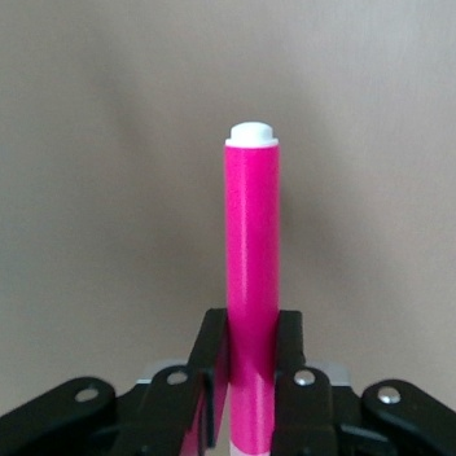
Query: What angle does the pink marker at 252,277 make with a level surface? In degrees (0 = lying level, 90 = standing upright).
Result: 3 deg
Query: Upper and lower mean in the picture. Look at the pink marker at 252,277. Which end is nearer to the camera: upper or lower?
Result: The upper end
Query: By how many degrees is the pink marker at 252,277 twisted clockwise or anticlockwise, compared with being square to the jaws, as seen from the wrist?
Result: 1 deg clockwise
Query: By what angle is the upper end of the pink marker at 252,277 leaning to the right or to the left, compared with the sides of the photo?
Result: 0 deg
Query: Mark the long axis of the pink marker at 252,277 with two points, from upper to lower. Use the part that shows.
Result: 250,122 and 253,455
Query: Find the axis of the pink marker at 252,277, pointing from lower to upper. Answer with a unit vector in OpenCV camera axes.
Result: x=-0.02, y=-0.96, z=-0.28
